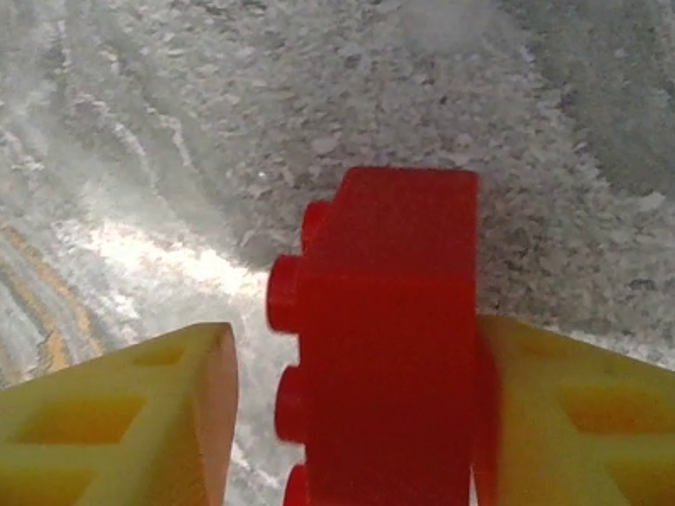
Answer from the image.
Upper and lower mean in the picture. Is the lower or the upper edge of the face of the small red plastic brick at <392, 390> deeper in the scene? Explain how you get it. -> Normal (right, down, forward): [-0.14, 0.50, -0.85]
Result: lower
